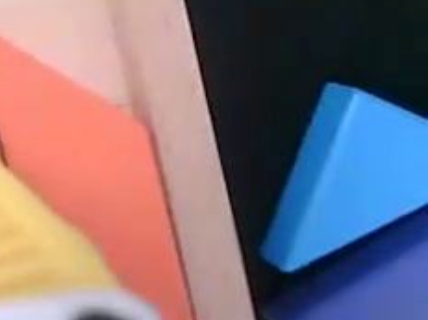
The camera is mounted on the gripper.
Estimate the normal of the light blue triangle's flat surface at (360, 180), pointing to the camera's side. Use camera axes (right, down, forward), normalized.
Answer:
x=0.48, y=0.24, z=-0.85
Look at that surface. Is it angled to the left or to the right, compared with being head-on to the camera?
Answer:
Right
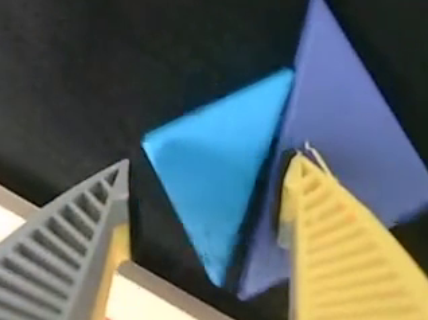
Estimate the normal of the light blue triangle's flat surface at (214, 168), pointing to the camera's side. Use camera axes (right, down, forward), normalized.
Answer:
x=0.05, y=0.22, z=-0.97
